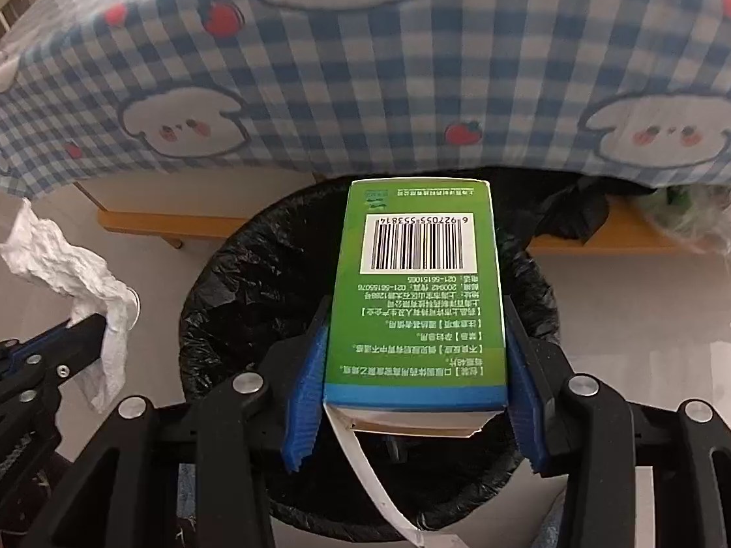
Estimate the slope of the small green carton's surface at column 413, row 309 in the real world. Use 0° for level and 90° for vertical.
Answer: 5 deg.
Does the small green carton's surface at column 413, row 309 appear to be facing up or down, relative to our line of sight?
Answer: Up.
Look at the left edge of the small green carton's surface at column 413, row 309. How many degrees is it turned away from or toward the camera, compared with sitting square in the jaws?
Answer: Away by 4 deg.
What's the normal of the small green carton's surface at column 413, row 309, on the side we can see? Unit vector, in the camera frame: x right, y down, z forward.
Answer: x=-0.18, y=-0.45, z=-0.87
